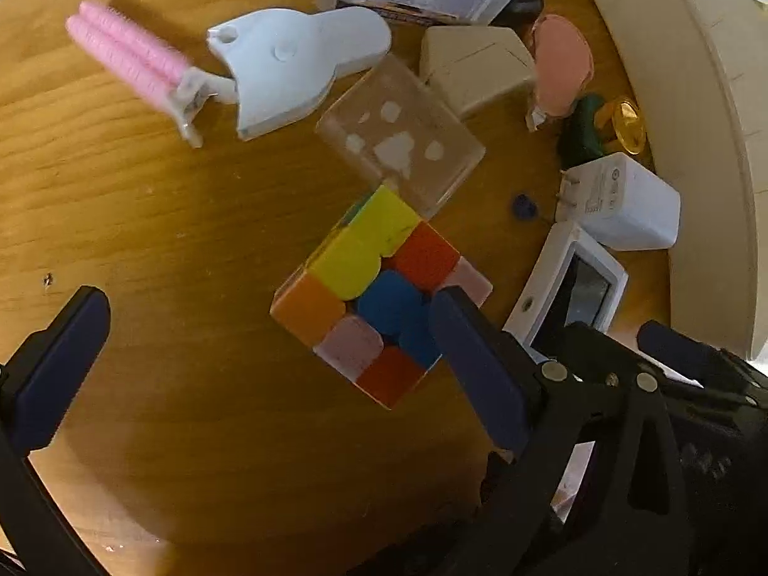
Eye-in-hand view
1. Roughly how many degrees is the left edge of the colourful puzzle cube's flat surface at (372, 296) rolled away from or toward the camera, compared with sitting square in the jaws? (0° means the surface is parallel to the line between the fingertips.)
Away by 3°
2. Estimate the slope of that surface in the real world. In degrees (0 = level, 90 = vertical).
2°
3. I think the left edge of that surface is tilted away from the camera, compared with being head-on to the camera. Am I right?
No
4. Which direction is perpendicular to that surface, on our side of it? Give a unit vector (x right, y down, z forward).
[0.27, 0.13, -0.95]
